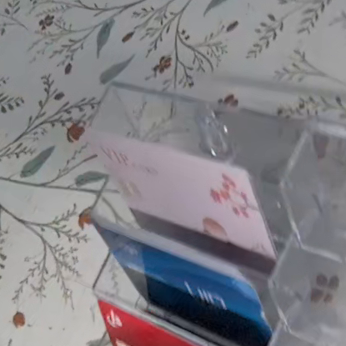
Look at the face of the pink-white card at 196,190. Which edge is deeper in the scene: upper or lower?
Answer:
The lower edge.
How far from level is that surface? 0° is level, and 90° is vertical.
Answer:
76°.
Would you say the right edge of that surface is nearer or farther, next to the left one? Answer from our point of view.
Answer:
Nearer.
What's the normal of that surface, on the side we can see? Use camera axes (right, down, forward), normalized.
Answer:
x=-0.61, y=0.63, z=-0.47
